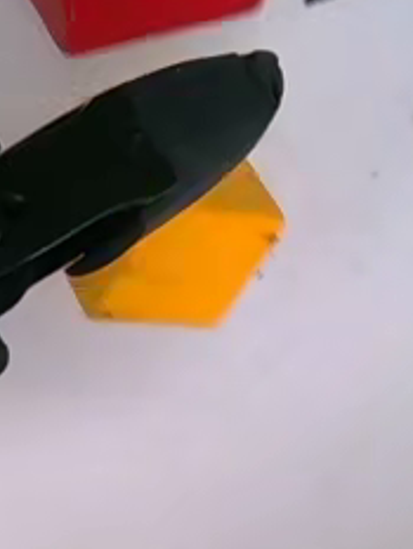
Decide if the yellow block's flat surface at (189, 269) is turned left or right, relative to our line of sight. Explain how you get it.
Normal (right, down, forward): x=0.40, y=0.72, z=-0.56
Result: right
